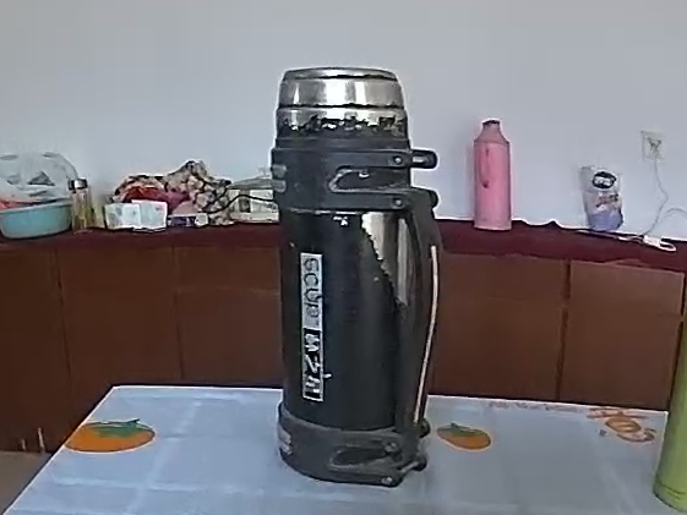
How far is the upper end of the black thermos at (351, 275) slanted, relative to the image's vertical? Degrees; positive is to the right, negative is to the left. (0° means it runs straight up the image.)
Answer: -3
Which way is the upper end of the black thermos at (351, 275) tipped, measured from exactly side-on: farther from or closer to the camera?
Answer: closer
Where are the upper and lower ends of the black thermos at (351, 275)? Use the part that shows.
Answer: (334, 66) and (357, 486)
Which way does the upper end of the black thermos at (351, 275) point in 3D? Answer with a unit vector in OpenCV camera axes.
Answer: x=-0.04, y=-0.99, z=-0.16
